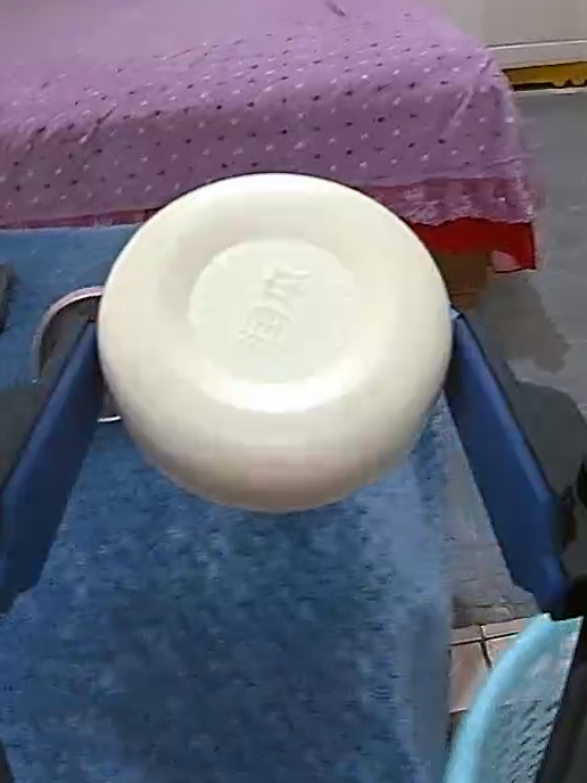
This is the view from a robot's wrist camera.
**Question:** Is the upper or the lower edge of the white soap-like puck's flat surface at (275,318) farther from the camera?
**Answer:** upper

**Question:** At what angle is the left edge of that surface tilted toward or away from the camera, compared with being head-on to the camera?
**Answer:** 3° away

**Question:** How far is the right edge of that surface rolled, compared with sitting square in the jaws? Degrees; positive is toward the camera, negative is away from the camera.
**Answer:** 3

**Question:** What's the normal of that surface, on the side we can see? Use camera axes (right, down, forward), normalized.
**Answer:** [-0.02, -0.39, -0.92]

